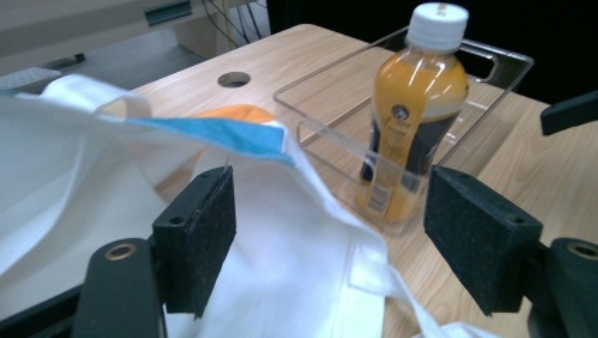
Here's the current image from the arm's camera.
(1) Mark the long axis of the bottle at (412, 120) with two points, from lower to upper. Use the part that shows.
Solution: (384, 220) and (443, 3)
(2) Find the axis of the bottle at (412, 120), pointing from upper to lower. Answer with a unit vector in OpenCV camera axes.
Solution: x=-0.04, y=0.82, z=0.57
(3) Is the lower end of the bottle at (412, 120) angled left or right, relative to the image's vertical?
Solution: left
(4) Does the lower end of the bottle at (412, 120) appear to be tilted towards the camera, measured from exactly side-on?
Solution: no
